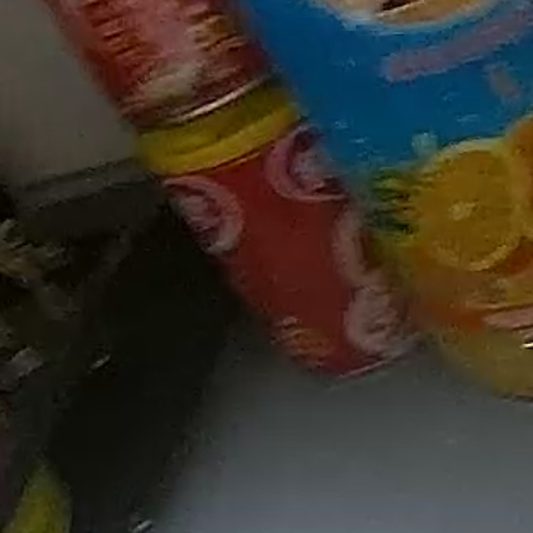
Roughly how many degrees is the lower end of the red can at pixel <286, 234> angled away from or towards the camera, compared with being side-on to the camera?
away from the camera by 30 deg
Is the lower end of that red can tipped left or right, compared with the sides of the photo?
right
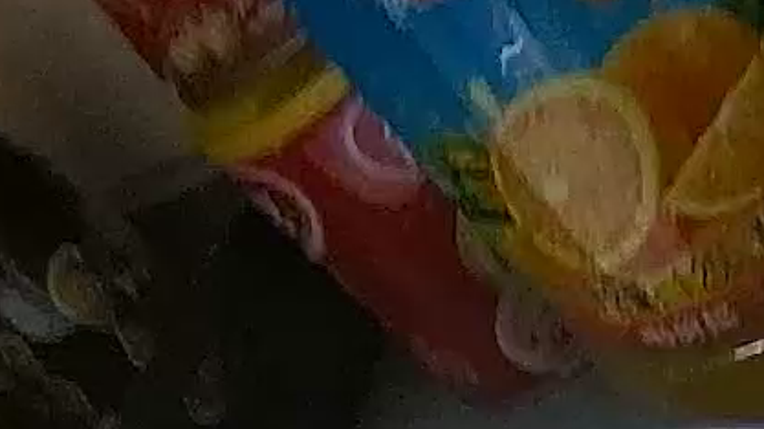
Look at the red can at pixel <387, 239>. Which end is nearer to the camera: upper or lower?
the upper end
